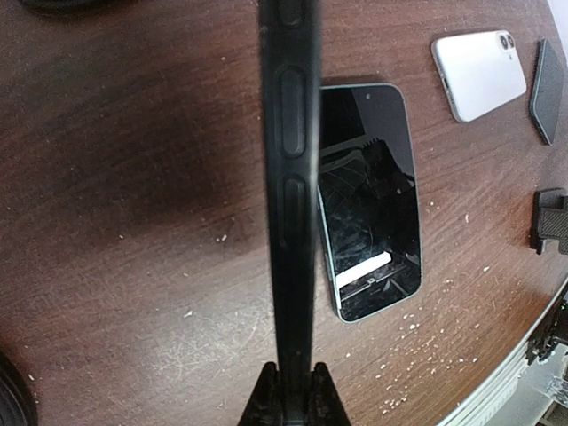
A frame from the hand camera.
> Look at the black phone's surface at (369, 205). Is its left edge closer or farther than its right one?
closer
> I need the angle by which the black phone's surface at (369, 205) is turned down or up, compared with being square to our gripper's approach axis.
up by 14°
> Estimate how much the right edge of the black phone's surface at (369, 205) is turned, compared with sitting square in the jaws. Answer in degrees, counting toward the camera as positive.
-21
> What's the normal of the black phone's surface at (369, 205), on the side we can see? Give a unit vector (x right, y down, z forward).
x=0.32, y=0.13, z=-0.94
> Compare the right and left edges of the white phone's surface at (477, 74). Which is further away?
the right edge
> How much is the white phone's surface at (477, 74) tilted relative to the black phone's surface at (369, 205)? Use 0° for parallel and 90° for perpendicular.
1°
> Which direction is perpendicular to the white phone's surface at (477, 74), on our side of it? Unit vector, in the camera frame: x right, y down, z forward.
x=0.32, y=0.13, z=-0.94
